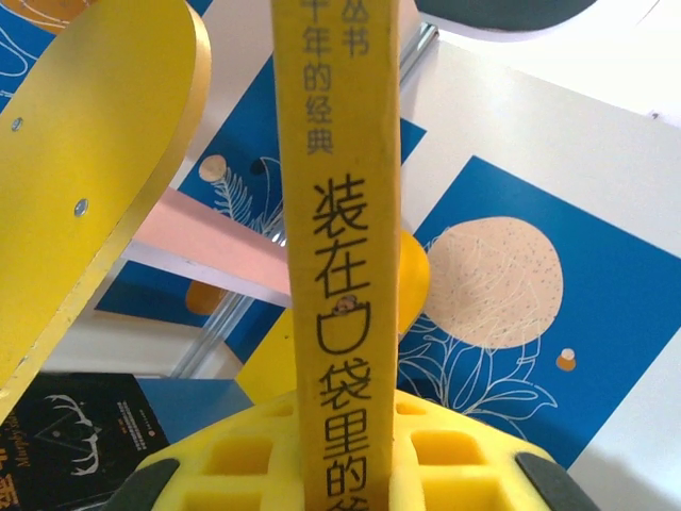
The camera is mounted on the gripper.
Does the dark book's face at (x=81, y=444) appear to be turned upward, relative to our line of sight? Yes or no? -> Yes.
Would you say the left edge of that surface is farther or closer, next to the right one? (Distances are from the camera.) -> Closer.
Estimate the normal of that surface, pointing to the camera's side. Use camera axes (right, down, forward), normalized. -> [0.63, -0.77, -0.11]
